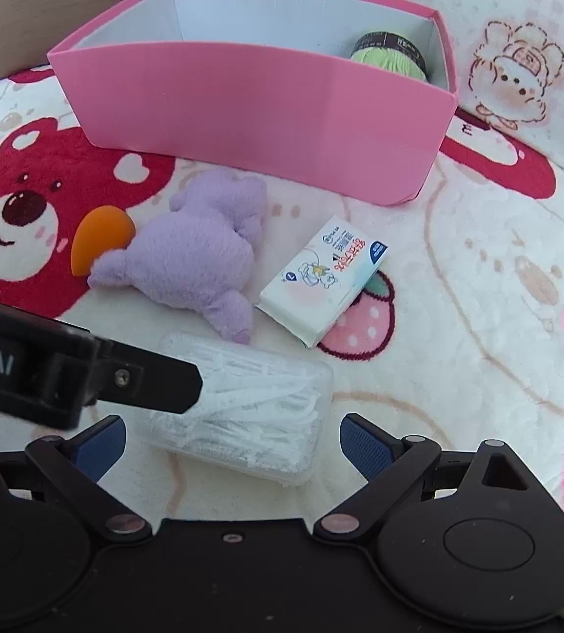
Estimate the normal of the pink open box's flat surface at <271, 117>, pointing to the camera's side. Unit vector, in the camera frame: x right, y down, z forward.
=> (-0.32, 0.87, -0.37)
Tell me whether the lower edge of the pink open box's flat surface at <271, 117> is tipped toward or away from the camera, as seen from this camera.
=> away
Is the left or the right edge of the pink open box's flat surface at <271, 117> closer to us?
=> right
